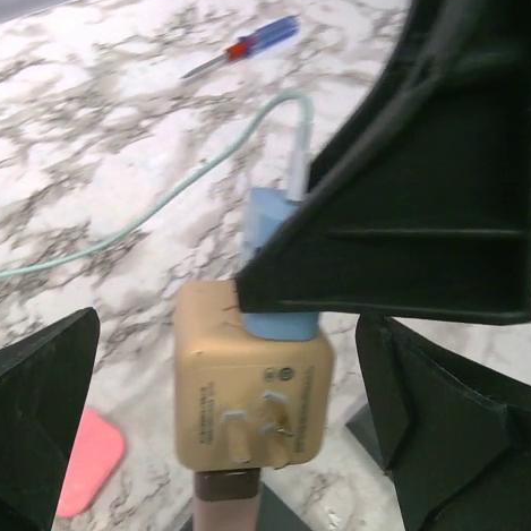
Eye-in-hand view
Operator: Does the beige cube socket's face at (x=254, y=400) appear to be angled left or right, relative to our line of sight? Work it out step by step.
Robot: Normal (right, down, forward): x=0.17, y=0.31, z=-0.94
Result: Right.
